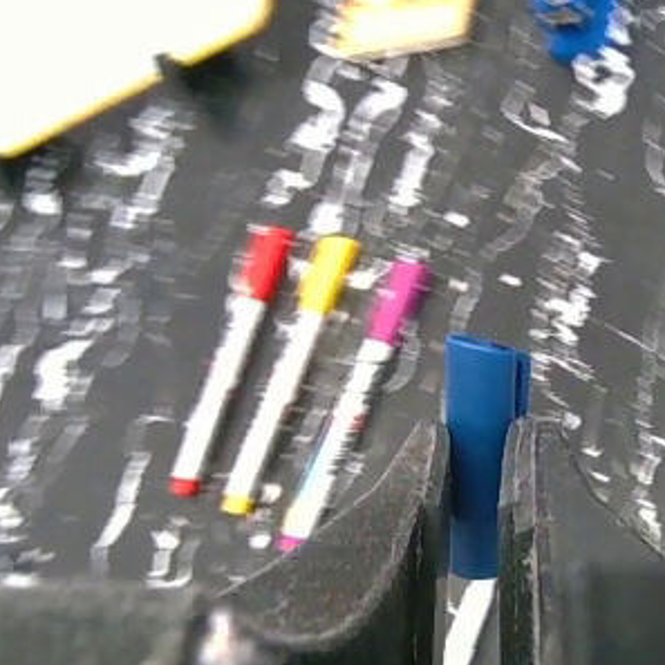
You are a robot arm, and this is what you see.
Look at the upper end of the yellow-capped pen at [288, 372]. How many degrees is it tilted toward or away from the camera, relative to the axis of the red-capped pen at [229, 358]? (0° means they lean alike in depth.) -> 0 degrees
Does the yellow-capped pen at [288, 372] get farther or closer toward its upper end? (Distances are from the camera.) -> farther
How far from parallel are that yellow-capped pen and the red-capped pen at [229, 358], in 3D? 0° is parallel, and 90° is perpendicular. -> 2 degrees
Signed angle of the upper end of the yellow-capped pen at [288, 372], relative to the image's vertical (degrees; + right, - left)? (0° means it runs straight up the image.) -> 22
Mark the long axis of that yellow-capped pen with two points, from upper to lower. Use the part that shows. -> [343, 235] and [232, 513]
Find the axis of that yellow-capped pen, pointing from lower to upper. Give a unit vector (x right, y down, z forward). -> x=0.35, y=-0.90, z=0.25
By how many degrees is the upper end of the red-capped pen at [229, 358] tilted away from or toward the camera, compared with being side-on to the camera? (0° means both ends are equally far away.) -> 11 degrees away from the camera
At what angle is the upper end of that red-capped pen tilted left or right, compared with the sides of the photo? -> 21 degrees right
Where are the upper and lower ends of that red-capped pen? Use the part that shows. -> [280, 227] and [177, 494]
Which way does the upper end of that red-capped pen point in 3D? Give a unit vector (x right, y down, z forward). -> x=0.32, y=-0.91, z=0.25
